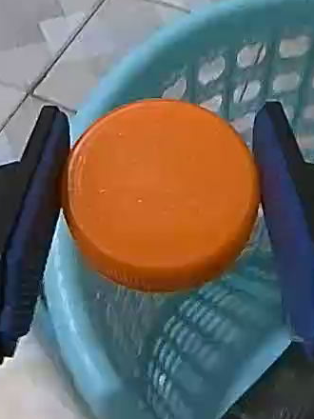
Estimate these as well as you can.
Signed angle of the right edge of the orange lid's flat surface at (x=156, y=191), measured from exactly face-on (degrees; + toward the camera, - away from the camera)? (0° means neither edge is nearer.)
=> 1
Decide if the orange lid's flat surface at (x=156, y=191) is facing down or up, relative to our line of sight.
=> Up.
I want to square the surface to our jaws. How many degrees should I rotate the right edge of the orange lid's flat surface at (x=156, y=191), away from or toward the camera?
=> Turn it 2° away from the camera.
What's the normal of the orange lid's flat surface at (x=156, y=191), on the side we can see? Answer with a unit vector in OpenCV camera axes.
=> x=-0.02, y=-0.32, z=-0.95
